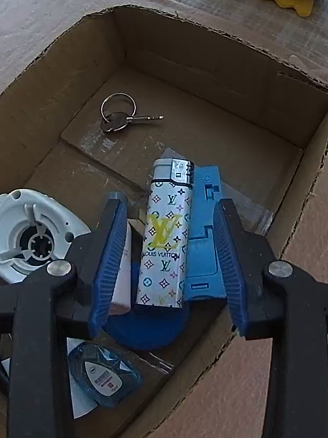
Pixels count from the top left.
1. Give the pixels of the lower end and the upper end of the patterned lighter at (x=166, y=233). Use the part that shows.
(x=158, y=306) and (x=174, y=159)
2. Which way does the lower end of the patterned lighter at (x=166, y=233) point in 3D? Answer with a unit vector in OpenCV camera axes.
[-0.11, 0.95, -0.30]
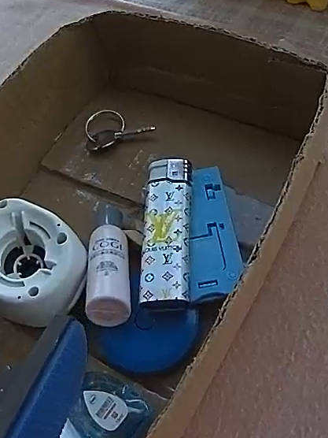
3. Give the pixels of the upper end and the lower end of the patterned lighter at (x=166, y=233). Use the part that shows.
(x=169, y=158) and (x=164, y=308)
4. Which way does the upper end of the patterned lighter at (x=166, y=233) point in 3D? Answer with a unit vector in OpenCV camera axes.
[0.03, -0.82, 0.57]
